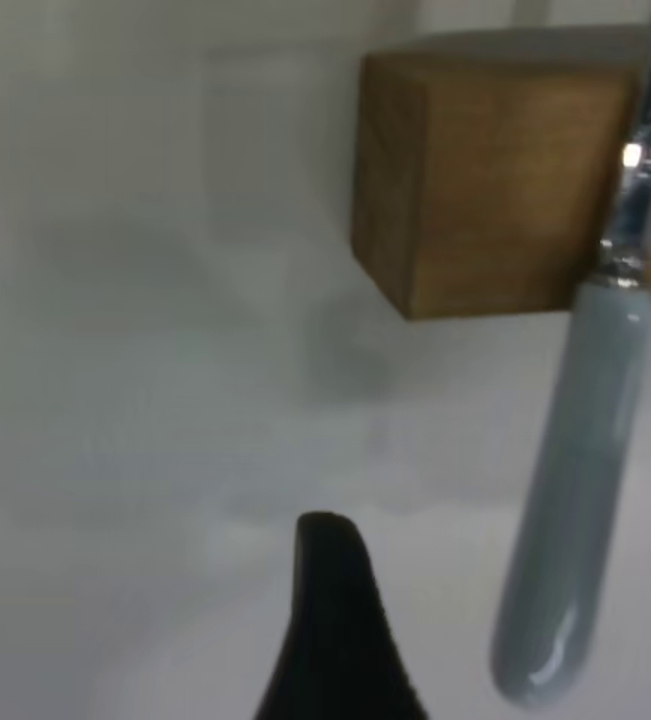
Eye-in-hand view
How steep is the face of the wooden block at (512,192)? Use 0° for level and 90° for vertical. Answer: 1 degree.
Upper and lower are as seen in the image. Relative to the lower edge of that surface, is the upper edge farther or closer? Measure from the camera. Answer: Closer.
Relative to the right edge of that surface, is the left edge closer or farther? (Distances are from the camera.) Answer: Closer.
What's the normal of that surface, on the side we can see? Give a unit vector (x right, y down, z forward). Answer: [0.20, 0.40, -0.89]
